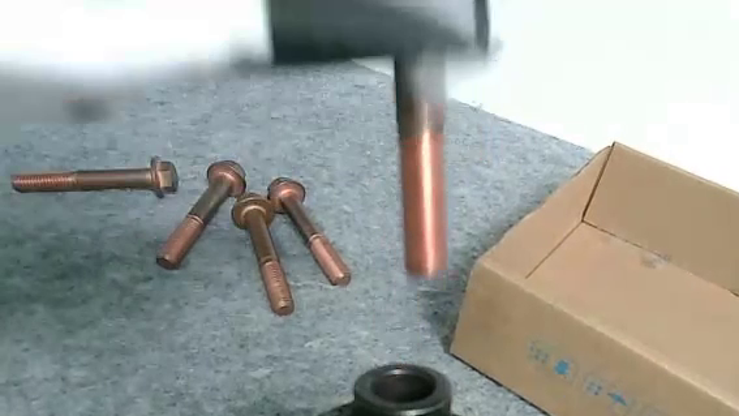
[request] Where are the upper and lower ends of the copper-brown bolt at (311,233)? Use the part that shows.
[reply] (275,179) and (345,285)
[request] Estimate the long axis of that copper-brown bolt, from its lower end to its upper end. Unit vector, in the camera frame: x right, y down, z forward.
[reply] [-0.45, -0.59, 0.67]
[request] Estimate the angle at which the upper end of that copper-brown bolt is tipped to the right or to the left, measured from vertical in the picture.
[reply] To the left by 33°
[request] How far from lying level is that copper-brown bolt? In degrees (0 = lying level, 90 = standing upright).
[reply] 4°
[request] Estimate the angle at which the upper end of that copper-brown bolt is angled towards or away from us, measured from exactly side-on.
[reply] Away from us by 44°
